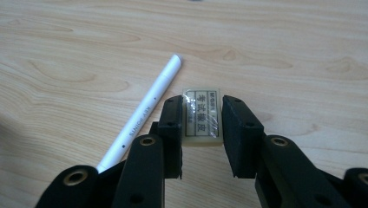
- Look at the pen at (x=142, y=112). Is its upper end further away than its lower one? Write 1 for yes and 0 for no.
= 1
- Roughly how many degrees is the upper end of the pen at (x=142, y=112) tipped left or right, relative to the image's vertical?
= 33 degrees right
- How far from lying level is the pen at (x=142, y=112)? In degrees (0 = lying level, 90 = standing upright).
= 3 degrees
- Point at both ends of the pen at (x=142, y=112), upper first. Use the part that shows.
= (x=179, y=56) and (x=101, y=173)
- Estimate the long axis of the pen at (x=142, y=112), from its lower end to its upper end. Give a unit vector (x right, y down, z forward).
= [0.48, -0.82, 0.32]
